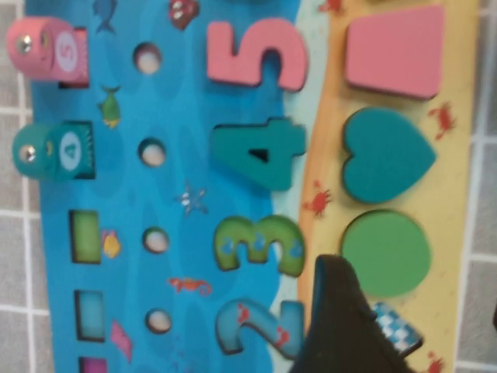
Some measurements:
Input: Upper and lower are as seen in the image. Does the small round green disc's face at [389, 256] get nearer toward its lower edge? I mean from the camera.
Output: no
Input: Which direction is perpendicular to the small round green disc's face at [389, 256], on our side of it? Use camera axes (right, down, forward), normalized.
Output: x=-0.16, y=0.11, z=-0.98
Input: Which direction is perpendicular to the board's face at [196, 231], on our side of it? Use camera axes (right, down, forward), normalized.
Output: x=-0.18, y=0.14, z=-0.97
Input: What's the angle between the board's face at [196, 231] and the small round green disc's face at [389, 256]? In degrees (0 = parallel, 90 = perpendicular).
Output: 2 degrees
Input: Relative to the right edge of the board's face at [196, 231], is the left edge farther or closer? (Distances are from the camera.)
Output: farther
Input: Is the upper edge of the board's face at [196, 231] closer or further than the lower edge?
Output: closer
